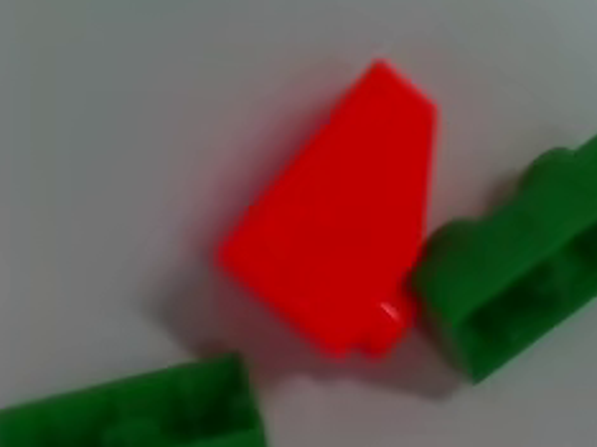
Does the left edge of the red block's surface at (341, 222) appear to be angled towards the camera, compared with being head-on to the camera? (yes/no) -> Yes.
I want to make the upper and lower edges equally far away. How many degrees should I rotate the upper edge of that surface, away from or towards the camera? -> Turn it towards the camera by 3°.
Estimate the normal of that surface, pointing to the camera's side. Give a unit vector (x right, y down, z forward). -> [0.12, -0.06, -0.99]
